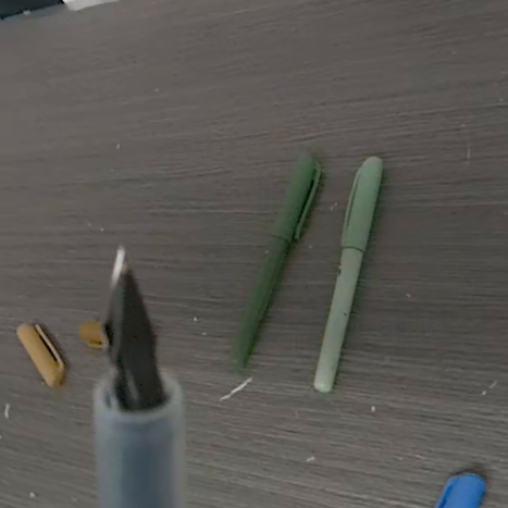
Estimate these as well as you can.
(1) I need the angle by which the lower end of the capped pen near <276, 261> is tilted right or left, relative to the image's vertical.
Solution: Left by 21°
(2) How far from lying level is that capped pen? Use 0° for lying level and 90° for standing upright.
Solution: 2°
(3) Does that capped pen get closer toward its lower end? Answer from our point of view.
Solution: Yes
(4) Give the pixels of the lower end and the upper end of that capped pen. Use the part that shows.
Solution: <235, 368> and <317, 154>
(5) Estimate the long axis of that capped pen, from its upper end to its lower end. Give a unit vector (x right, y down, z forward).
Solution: x=-0.37, y=0.89, z=-0.25
